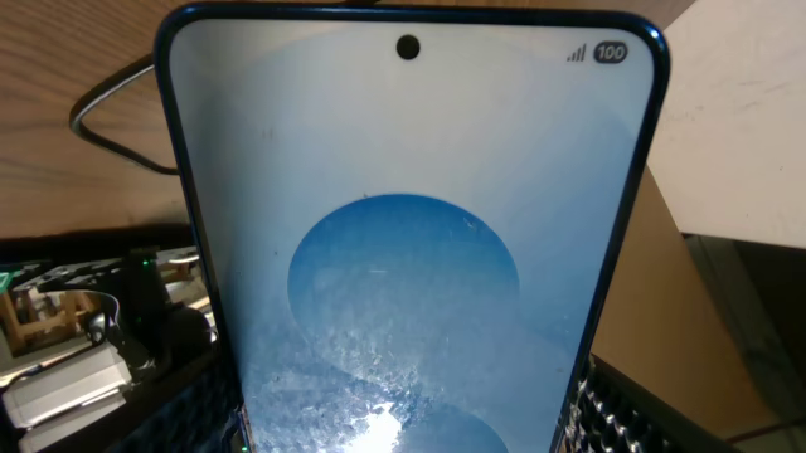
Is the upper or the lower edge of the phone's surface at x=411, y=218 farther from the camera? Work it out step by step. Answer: Normal (right, down, forward): x=-0.06, y=0.39, z=-0.92
Result: lower
